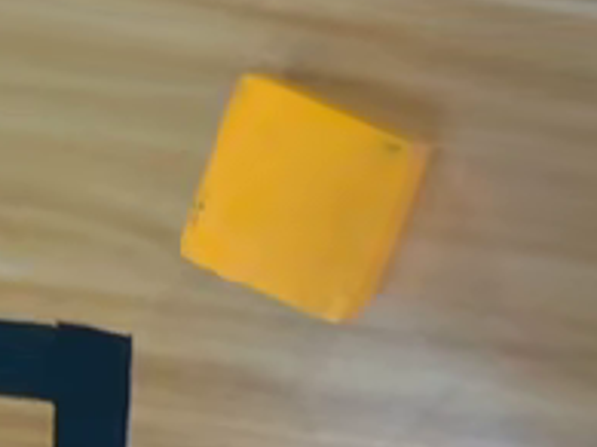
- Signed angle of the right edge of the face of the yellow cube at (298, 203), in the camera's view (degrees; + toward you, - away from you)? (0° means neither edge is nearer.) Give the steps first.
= Normal (right, down, forward): (-0.15, 0.04, -0.99)
Result: 9
